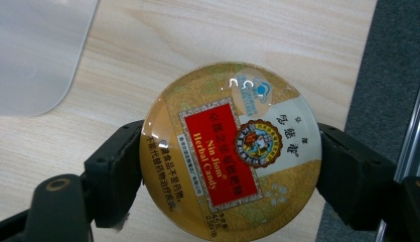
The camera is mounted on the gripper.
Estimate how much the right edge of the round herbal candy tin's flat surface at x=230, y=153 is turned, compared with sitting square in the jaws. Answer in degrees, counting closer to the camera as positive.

0

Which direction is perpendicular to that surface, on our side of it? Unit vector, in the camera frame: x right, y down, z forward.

[0.02, -0.02, -1.00]

